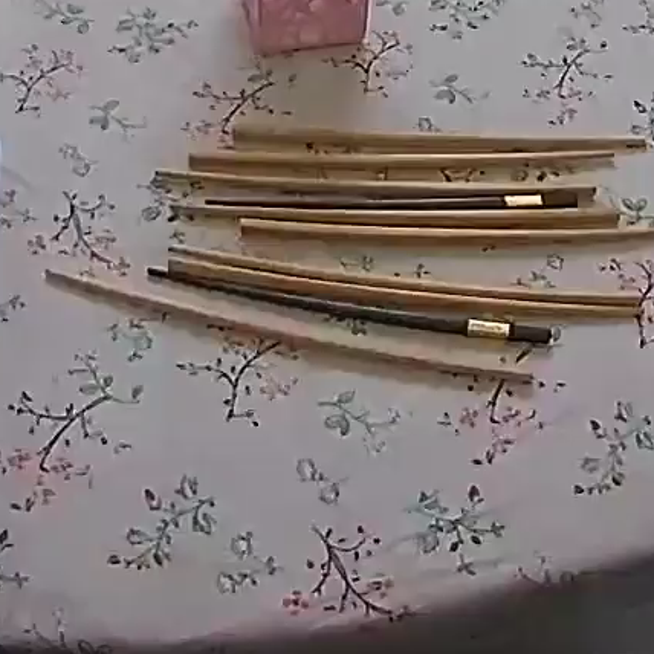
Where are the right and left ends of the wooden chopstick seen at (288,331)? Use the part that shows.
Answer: (535,372) and (46,267)
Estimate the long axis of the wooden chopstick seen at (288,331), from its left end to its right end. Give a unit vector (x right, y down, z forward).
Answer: (0.98, 0.20, -0.04)
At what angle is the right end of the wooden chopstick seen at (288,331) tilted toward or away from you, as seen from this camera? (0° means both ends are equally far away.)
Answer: 4 deg toward
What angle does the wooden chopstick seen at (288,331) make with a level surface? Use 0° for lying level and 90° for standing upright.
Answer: 0 deg
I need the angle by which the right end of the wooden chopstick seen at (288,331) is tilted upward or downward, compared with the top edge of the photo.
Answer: 12 deg down
